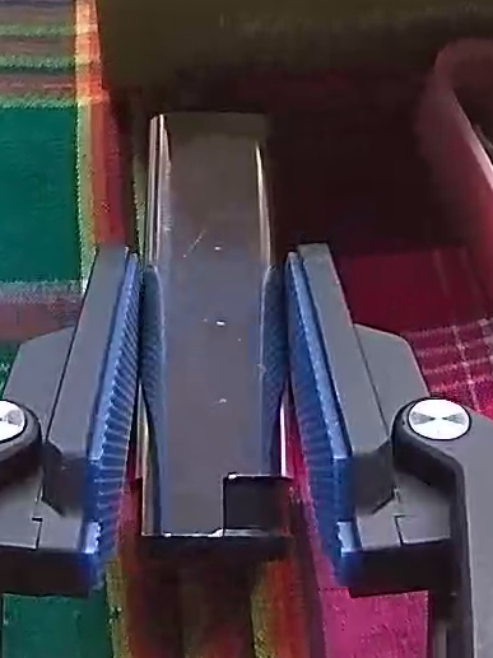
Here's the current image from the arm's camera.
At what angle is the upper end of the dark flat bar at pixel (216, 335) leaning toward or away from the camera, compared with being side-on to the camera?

24 degrees away from the camera

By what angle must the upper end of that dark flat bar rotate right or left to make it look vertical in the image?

0 degrees

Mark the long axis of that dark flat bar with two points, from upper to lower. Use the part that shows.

(216, 112) and (215, 555)

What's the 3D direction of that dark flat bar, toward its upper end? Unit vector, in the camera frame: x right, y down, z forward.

x=-0.02, y=-0.92, z=0.39

